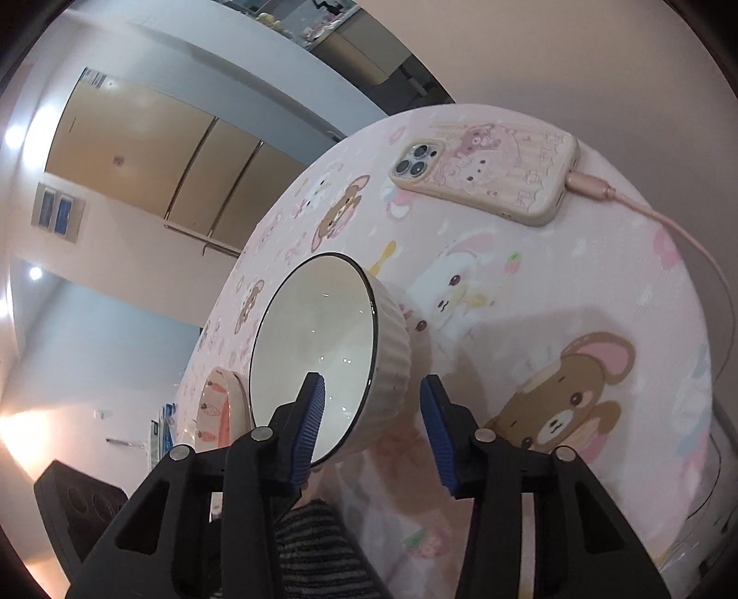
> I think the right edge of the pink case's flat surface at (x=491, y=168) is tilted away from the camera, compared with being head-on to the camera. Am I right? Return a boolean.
false
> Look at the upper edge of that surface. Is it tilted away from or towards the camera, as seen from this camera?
away
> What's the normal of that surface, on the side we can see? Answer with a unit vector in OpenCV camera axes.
x=-0.69, y=-0.32, z=-0.66
